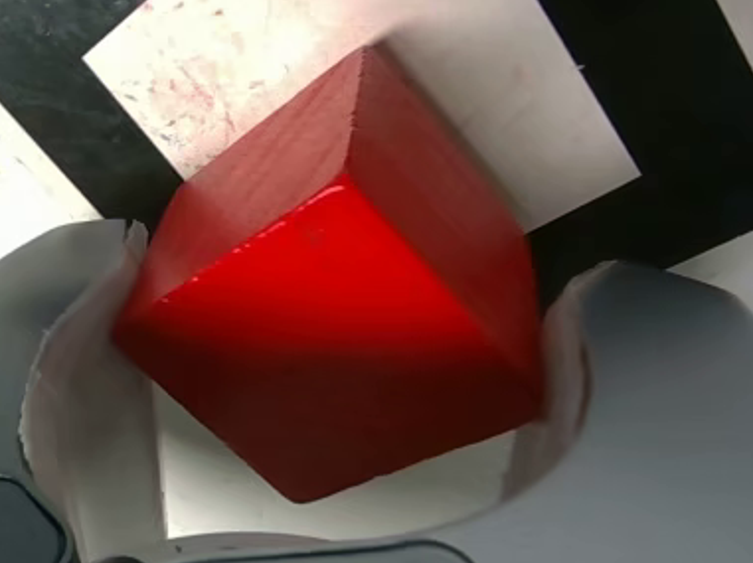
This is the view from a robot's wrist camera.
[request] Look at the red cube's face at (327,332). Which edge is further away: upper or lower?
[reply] lower
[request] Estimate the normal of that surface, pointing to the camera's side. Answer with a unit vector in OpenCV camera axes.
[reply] [-0.04, 0.58, -0.82]
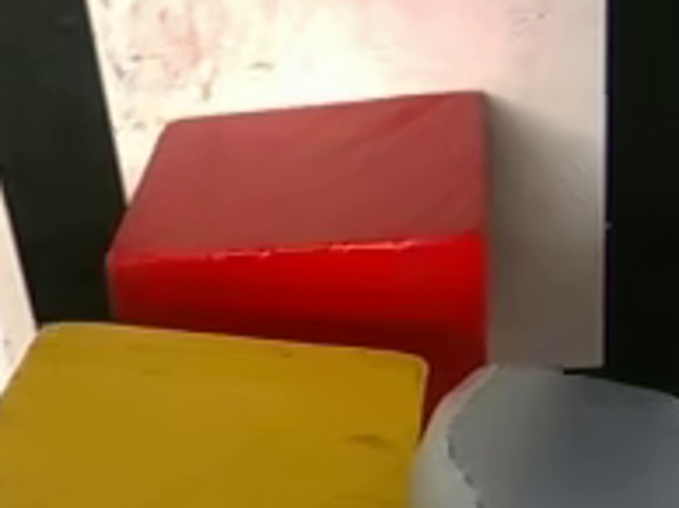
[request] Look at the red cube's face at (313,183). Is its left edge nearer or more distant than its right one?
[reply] more distant
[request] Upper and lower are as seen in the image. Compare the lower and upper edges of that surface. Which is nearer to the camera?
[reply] lower
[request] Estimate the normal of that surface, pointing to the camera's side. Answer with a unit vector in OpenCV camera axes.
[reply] [-0.08, -0.89, -0.46]
